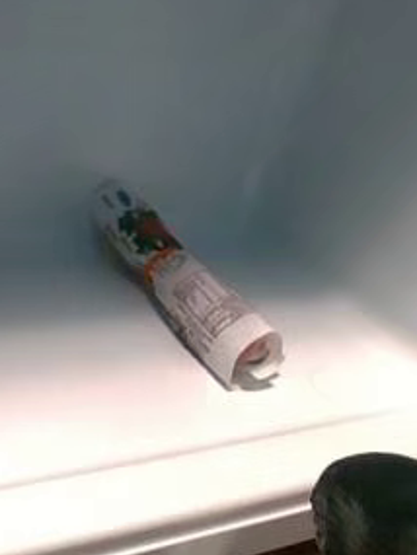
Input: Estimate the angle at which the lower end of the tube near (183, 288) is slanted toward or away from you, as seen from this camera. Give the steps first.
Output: Ends: lower (270, 386); upper (96, 191)
Axis, upper to lower (right, down, forward): (0.54, 0.58, -0.61)
Result: Toward me by 39 degrees
